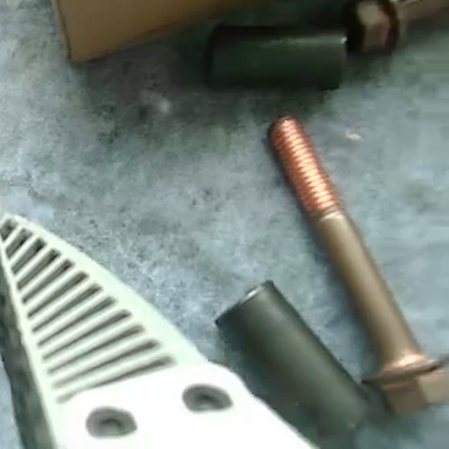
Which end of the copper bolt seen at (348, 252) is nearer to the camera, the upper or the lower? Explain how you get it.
Ends: upper (276, 120); lower (428, 407)
Axis, lower to upper (right, down, forward): x=-0.37, y=-0.90, z=0.24
Result: Lower
